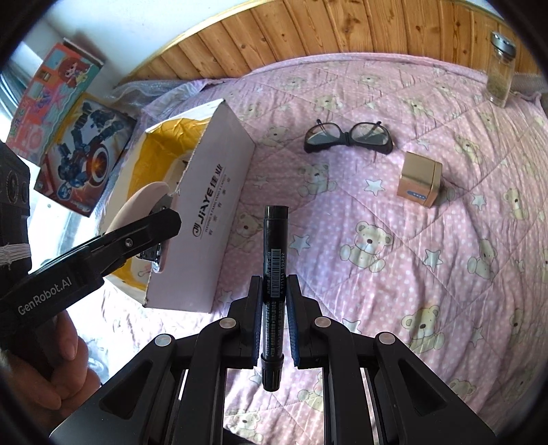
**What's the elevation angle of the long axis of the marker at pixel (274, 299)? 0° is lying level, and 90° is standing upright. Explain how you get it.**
Ends: lower (271, 391); upper (276, 205)
Axis, upper to lower (right, down, forward): (-0.02, 1.00, -0.07)
Up: (-0.36, -0.38, -0.85)
Result: 18 degrees

